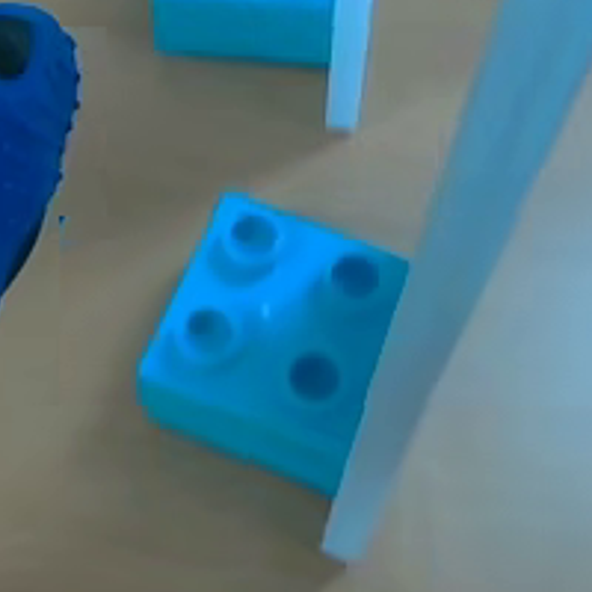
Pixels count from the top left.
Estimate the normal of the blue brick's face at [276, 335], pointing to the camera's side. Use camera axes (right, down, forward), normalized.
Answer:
x=0.02, y=-0.31, z=-0.95
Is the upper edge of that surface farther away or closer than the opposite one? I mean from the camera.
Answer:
farther away
